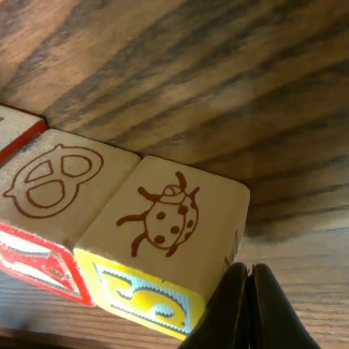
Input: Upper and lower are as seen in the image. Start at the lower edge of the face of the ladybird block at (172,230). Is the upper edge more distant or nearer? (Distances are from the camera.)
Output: More distant
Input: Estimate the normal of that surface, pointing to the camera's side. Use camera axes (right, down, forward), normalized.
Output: (-0.03, -0.67, -0.74)
